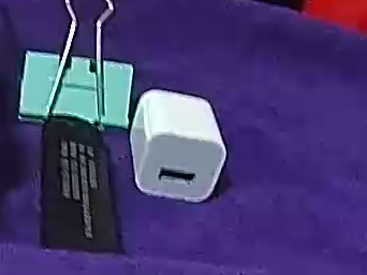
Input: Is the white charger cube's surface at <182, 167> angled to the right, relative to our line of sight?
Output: yes
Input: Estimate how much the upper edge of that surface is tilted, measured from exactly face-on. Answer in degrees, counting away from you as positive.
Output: -33
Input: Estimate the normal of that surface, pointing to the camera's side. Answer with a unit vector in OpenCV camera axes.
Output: [0.14, 0.50, -0.85]
